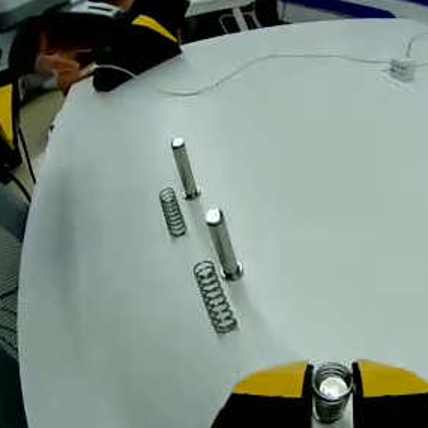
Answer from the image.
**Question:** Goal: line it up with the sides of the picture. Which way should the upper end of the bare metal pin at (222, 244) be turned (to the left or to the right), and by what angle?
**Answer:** Turn it to the right by 18 deg.

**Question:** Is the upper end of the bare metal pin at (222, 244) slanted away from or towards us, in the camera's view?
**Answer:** Towards us.

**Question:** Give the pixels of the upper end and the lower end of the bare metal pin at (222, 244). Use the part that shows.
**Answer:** (211, 209) and (234, 280)

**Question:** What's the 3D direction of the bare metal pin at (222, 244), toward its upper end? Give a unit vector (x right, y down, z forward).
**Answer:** (-0.21, -0.71, -0.67)

